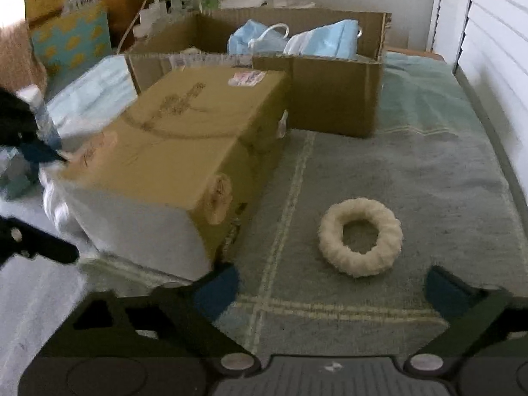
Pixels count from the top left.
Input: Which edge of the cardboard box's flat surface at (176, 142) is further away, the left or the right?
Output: the left edge
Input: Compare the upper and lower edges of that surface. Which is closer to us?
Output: the lower edge
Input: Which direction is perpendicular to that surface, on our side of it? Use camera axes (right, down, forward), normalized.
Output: [-0.09, -0.68, -0.72]
